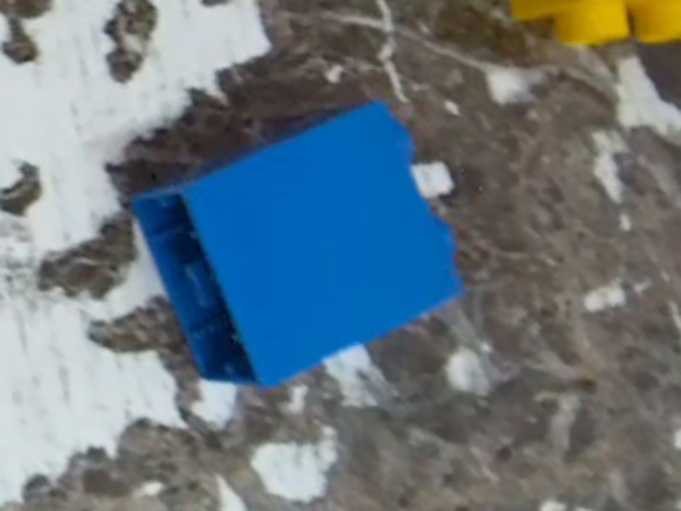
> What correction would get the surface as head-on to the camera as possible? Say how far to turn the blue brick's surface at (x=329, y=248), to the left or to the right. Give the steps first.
Normal (right, down, forward): [0.61, -0.06, -0.79]
Result: Turn it to the left by 38°.
